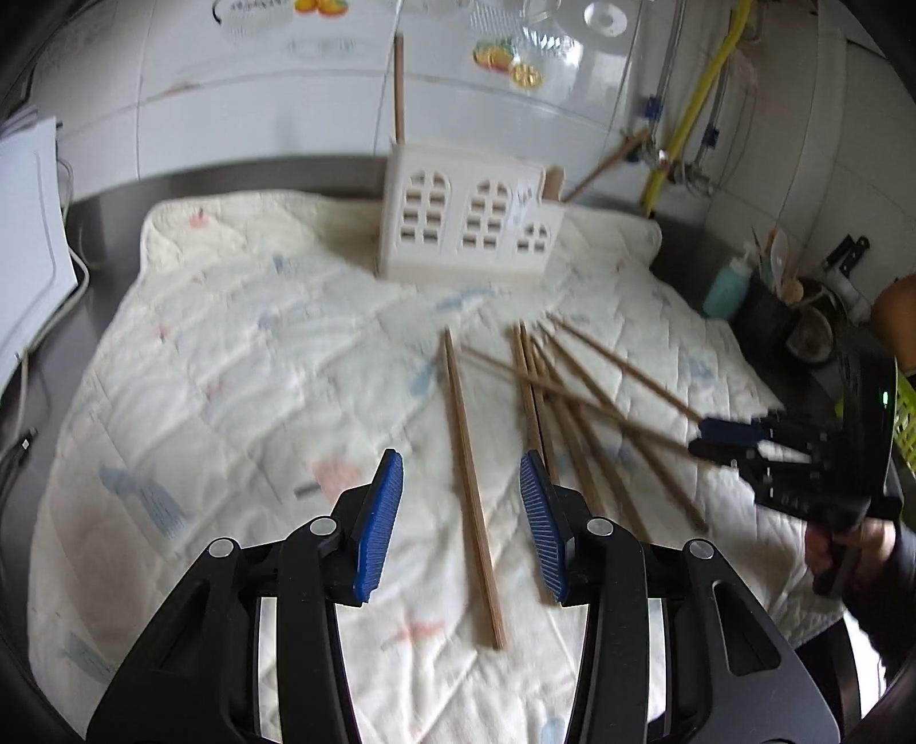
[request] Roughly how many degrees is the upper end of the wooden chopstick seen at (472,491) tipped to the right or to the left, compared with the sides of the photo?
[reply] to the left by 10°
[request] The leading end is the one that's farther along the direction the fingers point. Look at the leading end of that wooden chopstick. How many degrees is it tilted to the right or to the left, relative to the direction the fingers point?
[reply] to the left by 8°
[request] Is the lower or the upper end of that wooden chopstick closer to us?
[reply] the lower end
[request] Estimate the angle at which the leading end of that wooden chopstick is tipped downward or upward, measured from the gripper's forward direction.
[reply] upward by 28°
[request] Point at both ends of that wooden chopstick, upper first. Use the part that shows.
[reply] (446,328) and (500,650)
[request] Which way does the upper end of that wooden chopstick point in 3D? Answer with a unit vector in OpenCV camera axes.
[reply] (-0.12, -0.68, 0.72)
